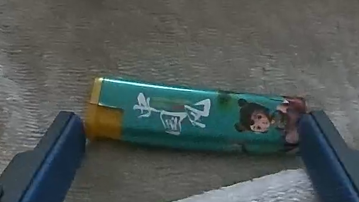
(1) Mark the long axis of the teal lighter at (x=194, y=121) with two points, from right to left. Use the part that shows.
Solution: (x=303, y=130) and (x=86, y=106)
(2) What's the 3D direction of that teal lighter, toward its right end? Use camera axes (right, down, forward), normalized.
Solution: x=0.99, y=0.12, z=0.04
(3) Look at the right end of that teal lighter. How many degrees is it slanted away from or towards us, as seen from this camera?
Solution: Away from us by 5 degrees
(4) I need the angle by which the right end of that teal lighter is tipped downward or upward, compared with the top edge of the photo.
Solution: Downward by 6 degrees
